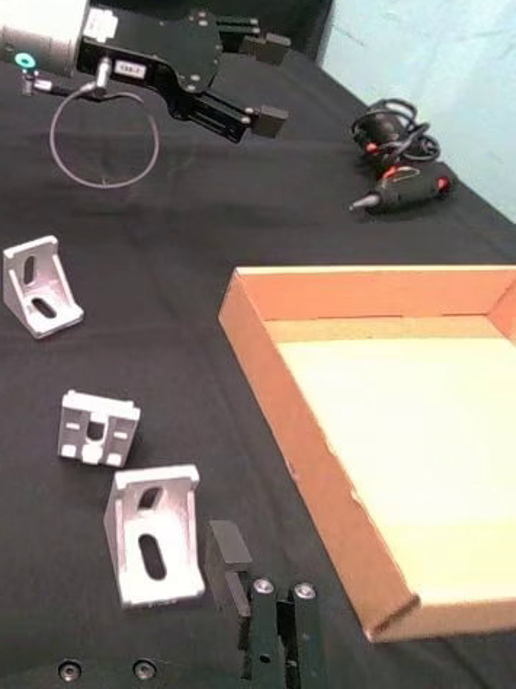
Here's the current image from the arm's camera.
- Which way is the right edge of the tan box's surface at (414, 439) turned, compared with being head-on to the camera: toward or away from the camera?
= Away from the camera
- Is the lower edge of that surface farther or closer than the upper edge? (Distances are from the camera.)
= Closer
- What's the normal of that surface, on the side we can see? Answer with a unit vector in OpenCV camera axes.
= [0.31, -0.70, -0.64]
